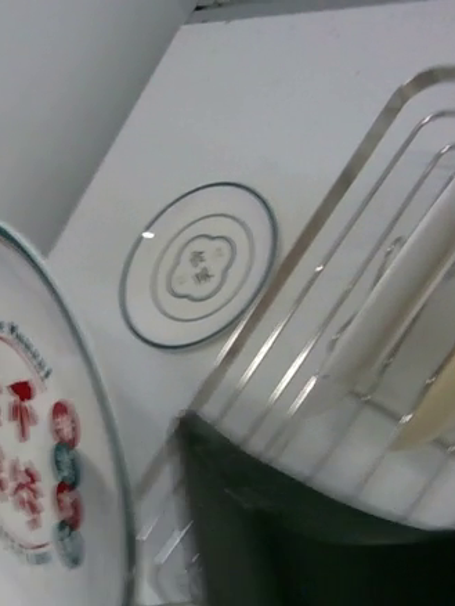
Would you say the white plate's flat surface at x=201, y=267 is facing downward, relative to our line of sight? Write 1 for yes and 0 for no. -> 0
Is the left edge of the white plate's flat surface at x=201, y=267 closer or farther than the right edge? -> Farther.
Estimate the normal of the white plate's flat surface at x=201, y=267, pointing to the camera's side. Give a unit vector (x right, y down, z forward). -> x=-0.55, y=-0.39, z=-0.74
